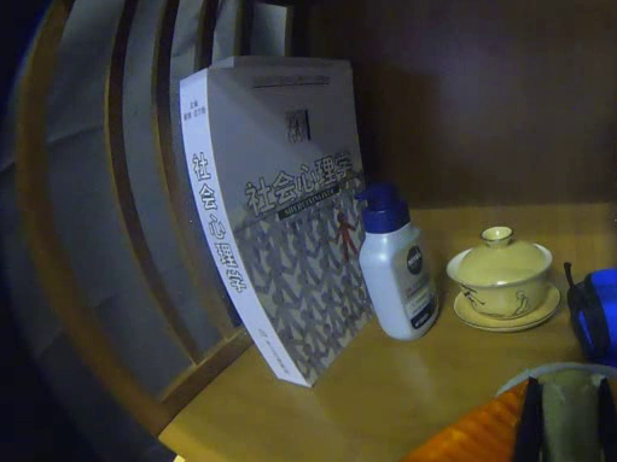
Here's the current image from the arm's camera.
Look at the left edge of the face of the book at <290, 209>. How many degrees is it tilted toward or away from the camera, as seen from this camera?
Toward by 45 degrees
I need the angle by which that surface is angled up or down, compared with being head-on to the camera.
Up by 3 degrees
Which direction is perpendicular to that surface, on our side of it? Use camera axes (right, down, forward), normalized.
x=0.74, y=-0.01, z=-0.68
